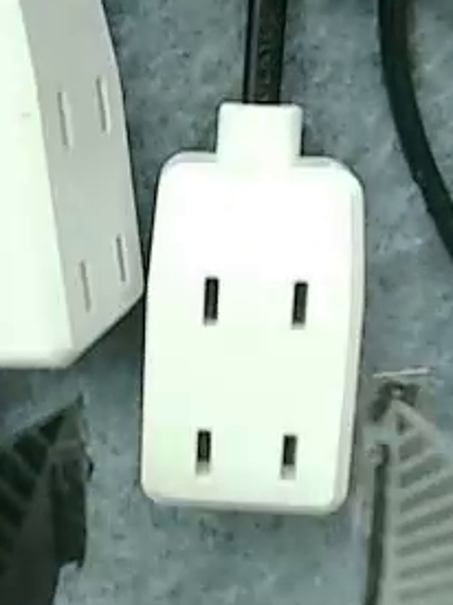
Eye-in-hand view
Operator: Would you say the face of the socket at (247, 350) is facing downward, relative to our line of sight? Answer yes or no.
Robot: yes
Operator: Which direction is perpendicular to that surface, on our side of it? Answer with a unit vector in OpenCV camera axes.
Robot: x=-0.01, y=0.23, z=-0.97
